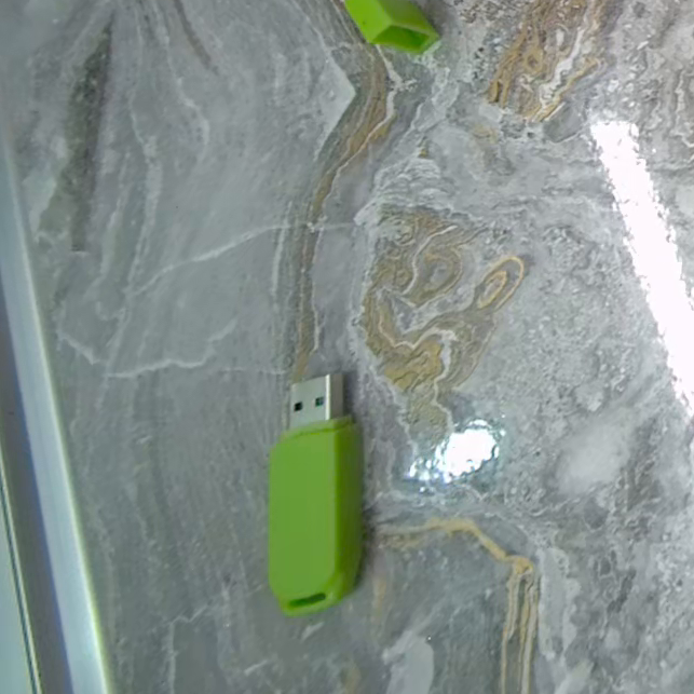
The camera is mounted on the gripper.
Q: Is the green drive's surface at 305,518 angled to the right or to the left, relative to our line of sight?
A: Left.
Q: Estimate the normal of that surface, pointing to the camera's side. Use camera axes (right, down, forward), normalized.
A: [-0.68, 0.06, -0.73]
